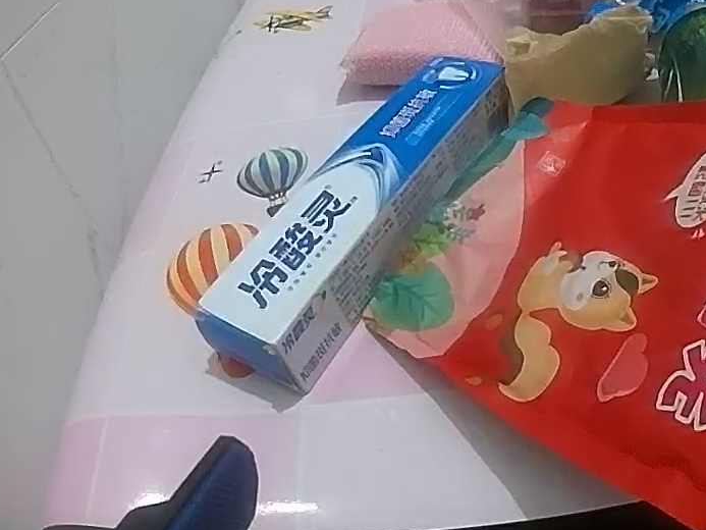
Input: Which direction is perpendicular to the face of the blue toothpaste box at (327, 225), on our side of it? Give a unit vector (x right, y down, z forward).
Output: x=-0.21, y=-0.65, z=-0.73
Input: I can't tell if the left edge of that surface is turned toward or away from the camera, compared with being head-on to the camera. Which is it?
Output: Away from the camera.
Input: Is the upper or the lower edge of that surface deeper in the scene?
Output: The upper edge.
